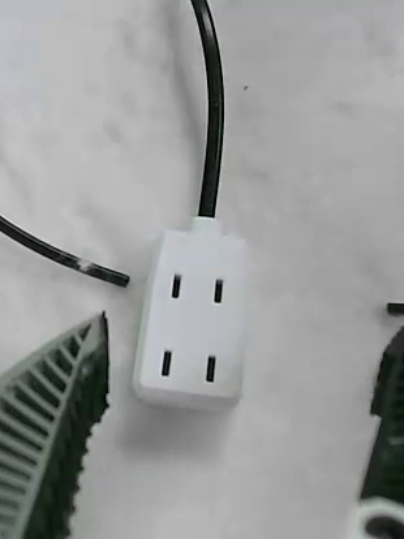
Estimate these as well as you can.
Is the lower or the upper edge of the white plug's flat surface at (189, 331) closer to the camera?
Lower.
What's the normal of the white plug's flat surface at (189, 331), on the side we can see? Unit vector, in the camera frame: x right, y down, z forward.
(0.01, -0.30, -0.95)
